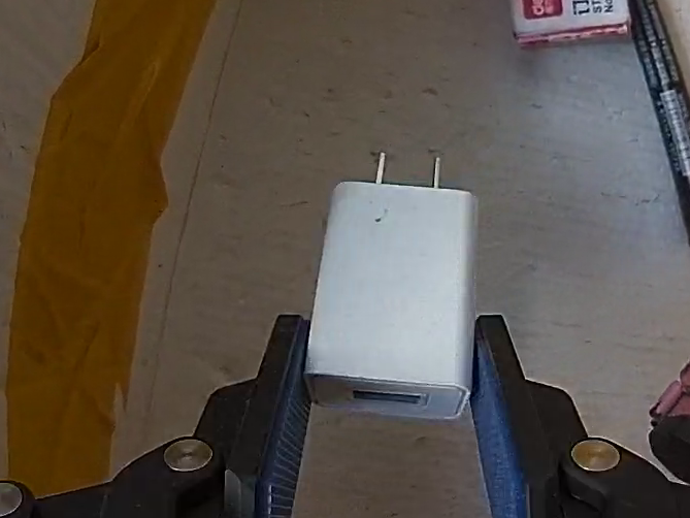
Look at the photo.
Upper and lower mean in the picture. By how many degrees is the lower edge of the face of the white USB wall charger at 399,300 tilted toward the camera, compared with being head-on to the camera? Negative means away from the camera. 21
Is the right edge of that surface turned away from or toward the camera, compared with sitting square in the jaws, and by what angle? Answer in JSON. {"direction": "toward", "degrees": 3}
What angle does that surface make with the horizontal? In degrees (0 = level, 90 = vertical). 23°
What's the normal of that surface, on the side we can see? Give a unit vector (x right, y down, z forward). [-0.09, -0.41, -0.91]
